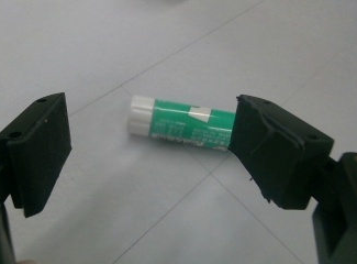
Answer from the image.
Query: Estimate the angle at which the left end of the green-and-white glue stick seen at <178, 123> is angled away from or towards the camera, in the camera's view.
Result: towards by 7 degrees
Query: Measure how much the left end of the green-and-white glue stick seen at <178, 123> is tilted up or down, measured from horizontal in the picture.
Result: up by 11 degrees
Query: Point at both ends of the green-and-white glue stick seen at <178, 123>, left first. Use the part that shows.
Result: <129, 113> and <231, 133>
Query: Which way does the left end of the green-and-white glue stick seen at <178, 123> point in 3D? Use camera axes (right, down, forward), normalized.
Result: x=-0.97, y=-0.19, z=-0.13
